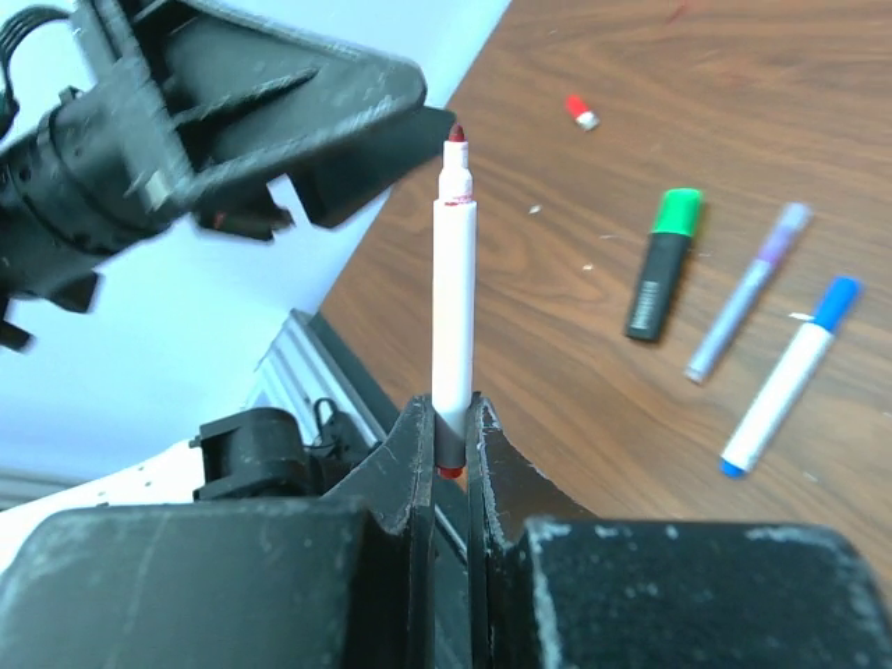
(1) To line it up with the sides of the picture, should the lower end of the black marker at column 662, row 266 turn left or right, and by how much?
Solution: turn it right by 18°
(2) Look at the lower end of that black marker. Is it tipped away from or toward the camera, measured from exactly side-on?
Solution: toward
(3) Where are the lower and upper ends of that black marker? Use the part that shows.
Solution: column 638, row 340 and column 688, row 188
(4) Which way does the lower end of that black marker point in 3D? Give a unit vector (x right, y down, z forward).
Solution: [-0.34, 0.94, -0.07]
